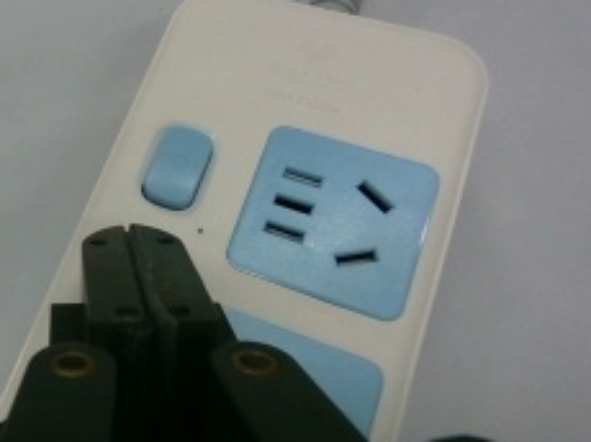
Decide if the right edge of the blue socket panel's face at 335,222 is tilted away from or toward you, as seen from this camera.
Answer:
Away from me
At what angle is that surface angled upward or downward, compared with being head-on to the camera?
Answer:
21 degrees upward
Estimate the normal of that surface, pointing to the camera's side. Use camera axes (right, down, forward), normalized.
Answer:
x=0.18, y=-0.34, z=-0.92
